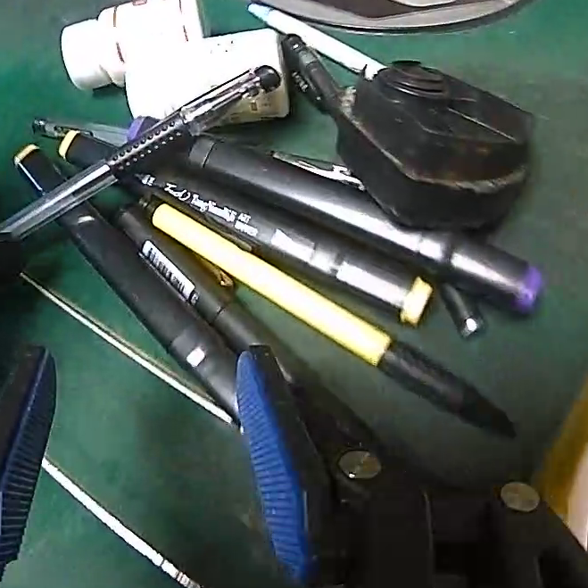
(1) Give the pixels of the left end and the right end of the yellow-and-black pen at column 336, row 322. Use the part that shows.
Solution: column 153, row 210 and column 514, row 433
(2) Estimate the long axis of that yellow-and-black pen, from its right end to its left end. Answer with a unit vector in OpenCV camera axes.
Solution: (-0.83, -0.51, 0.23)
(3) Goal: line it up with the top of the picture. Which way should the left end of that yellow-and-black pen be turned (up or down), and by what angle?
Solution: Turn it down by 32 degrees.
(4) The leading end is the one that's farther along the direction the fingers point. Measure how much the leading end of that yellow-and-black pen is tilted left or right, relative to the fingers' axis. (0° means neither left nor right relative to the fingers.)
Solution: Left by 50 degrees.
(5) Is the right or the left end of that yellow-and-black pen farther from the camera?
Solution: Left.
